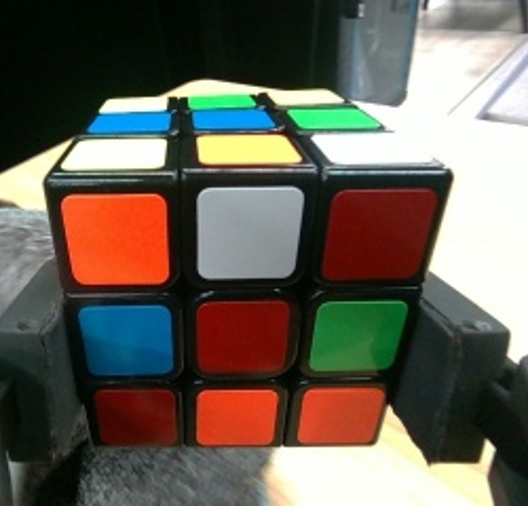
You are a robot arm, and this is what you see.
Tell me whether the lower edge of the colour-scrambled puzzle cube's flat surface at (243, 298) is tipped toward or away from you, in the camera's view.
away
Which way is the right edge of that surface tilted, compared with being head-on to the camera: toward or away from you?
away
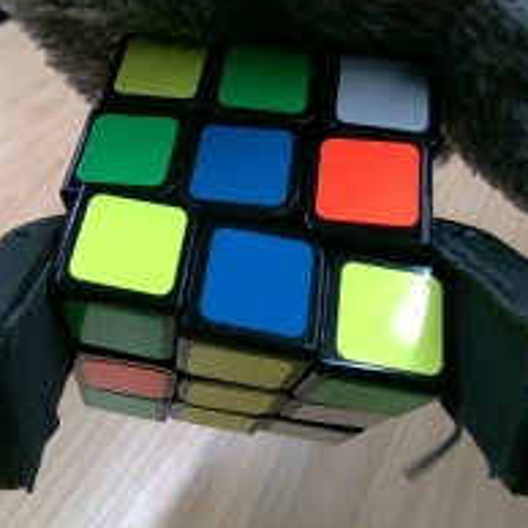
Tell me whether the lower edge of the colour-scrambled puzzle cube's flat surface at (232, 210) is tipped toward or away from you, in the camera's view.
toward
